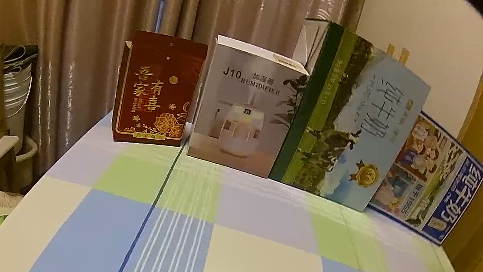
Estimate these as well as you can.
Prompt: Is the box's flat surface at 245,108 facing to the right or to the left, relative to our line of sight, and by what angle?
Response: 6° to the right.

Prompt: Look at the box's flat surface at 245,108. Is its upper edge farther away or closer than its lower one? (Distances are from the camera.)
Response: Closer.

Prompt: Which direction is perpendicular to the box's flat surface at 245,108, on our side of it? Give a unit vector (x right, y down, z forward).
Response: (0.08, 0.38, -0.92)

